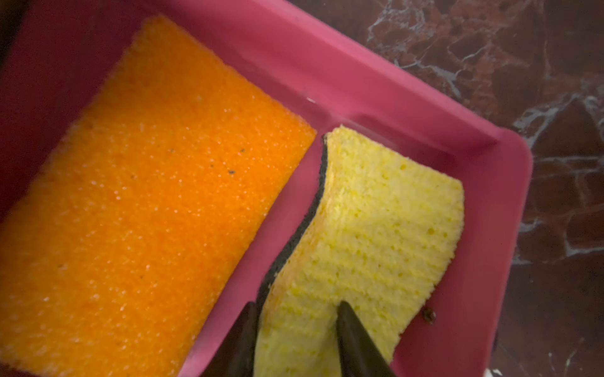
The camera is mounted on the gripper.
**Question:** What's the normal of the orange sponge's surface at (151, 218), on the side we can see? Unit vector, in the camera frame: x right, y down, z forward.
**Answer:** (0.22, -0.01, -0.97)

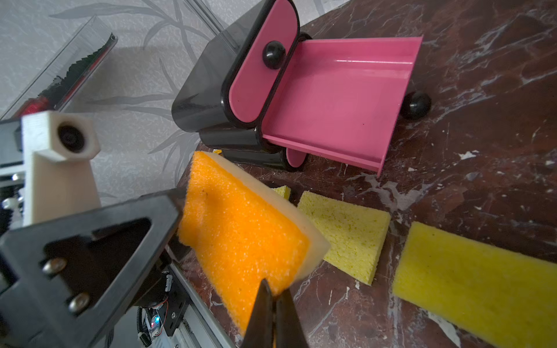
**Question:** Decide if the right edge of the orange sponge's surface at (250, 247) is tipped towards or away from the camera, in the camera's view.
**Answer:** towards

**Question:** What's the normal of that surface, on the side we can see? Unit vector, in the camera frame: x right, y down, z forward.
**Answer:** (-0.62, -0.13, -0.77)

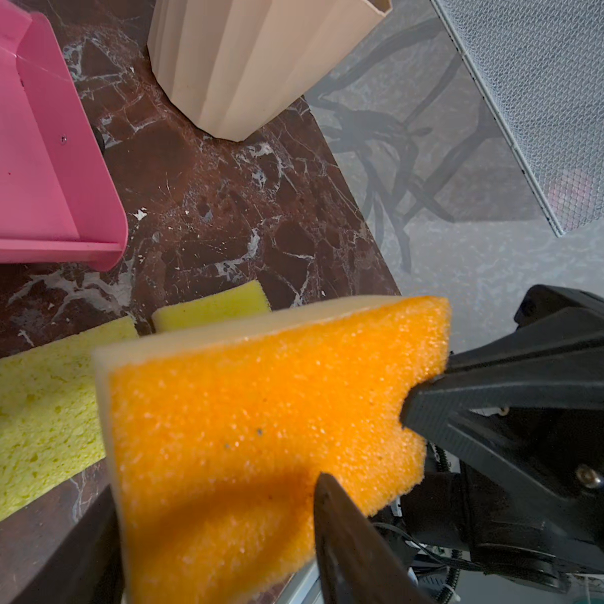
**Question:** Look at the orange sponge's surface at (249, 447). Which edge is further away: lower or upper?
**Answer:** lower

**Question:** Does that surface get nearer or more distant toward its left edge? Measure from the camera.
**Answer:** nearer

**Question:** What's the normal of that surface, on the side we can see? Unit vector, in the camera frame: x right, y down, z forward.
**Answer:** (0.70, 0.08, -0.71)

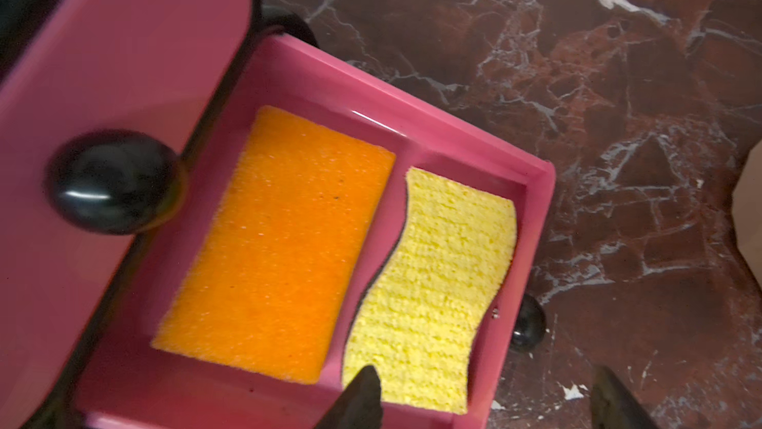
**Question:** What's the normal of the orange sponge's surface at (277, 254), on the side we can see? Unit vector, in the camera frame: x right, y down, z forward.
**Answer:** (0.01, -0.06, -1.00)

